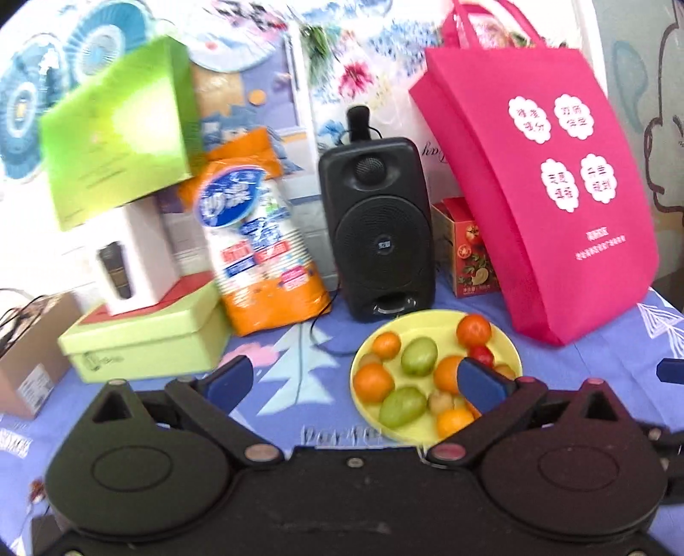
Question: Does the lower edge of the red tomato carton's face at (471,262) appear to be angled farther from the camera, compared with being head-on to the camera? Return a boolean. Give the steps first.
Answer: Normal (right, down, forward): [-0.05, 0.42, -0.90]
Result: true

